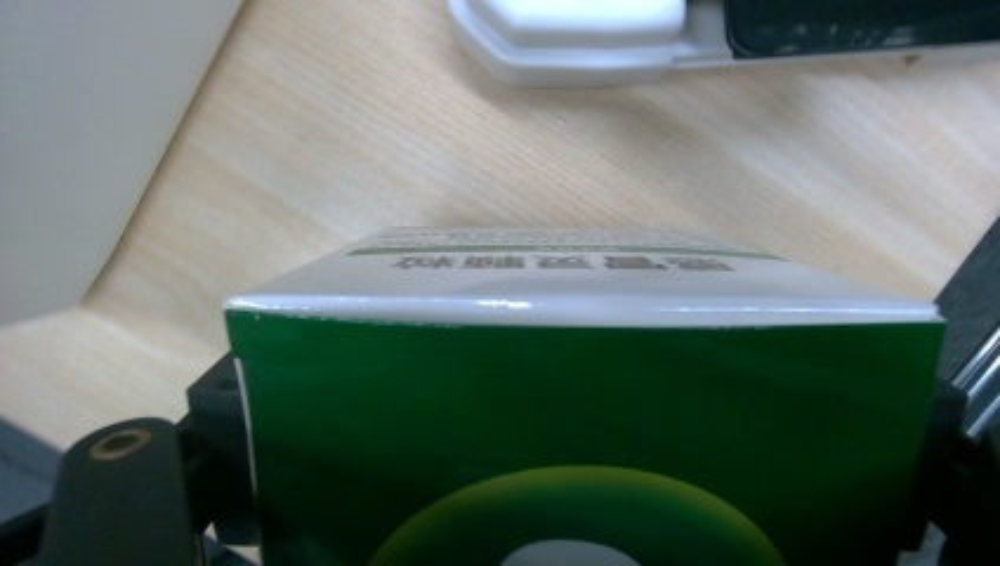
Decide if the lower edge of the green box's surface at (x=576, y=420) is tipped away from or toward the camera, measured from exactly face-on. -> away from the camera
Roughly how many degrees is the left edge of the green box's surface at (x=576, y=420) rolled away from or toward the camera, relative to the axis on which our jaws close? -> away from the camera by 2 deg
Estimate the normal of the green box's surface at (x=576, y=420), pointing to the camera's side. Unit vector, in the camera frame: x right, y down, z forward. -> (-0.04, 0.25, -0.97)
